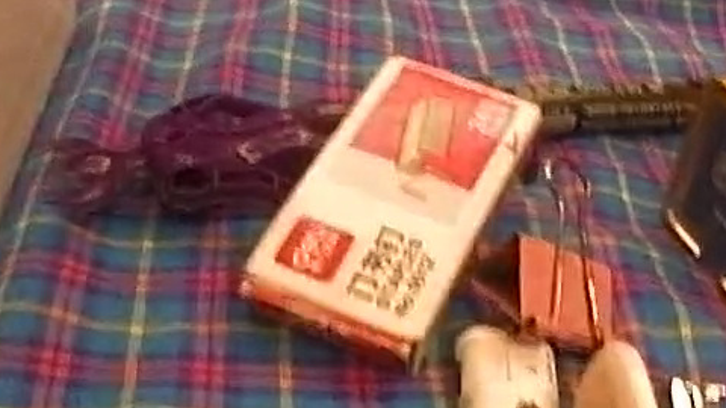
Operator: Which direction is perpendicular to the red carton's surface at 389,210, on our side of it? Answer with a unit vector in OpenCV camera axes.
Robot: [0.07, -0.59, -0.80]
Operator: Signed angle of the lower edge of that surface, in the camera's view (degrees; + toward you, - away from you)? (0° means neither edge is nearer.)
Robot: 36
